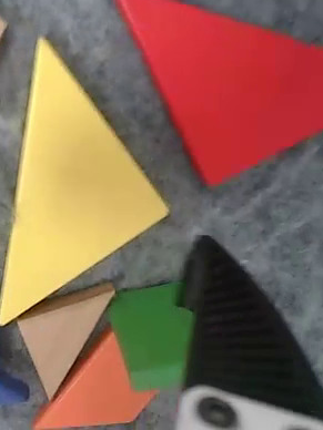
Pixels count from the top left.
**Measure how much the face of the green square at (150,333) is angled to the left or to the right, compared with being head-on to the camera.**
5° to the left

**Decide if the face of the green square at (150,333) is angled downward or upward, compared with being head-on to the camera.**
Upward

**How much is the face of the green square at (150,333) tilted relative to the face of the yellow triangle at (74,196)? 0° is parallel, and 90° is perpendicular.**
68°

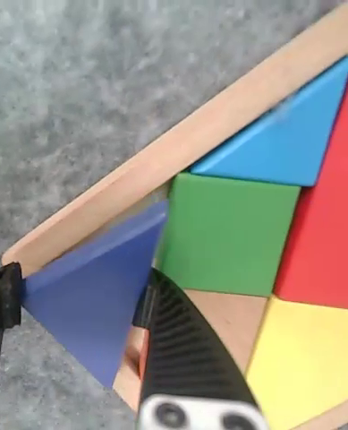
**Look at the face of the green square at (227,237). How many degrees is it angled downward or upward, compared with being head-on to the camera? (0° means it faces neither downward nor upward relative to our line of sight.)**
22° downward

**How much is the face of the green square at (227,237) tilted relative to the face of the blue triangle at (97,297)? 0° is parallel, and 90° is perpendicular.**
13°

